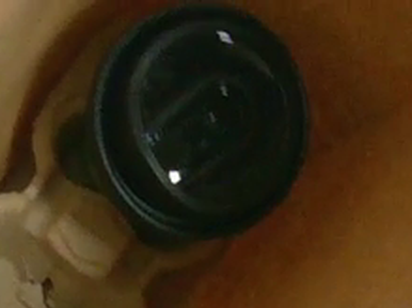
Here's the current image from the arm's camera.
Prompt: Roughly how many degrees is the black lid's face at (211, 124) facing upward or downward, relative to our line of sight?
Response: 8° up.

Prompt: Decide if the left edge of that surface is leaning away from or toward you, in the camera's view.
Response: Toward.

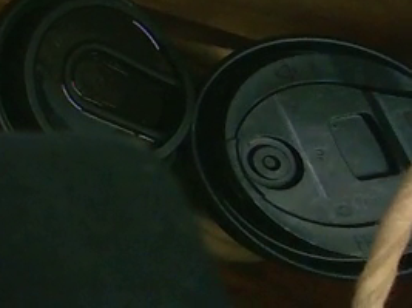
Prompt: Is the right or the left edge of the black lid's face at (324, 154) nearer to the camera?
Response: Left.

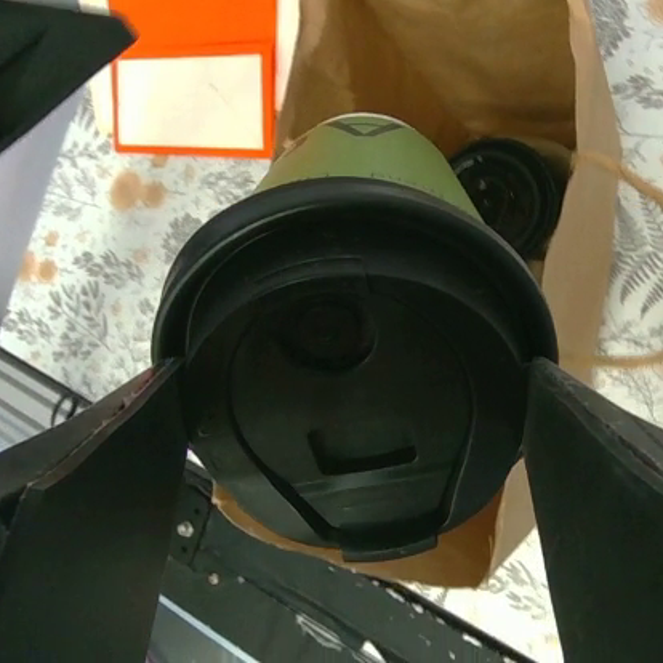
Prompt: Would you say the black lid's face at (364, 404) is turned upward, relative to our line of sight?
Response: No.

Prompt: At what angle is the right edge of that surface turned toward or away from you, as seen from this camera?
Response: 1° toward.

